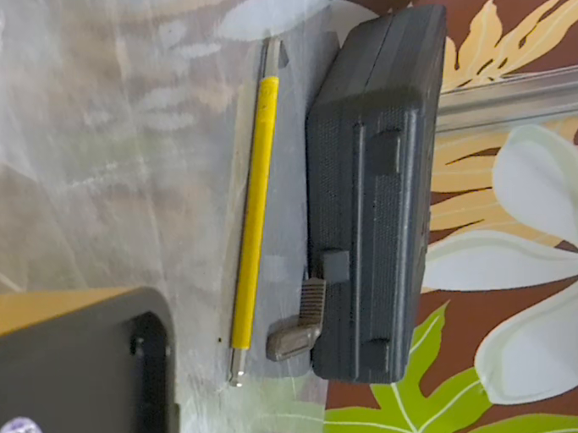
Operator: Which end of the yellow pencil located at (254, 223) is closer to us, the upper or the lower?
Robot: The lower end
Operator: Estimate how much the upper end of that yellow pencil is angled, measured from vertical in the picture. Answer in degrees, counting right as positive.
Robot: 6
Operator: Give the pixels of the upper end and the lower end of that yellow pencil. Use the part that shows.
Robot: (273, 38) and (236, 385)
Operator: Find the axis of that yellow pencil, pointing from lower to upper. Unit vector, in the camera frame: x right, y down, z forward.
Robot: [0.03, -0.97, 0.25]
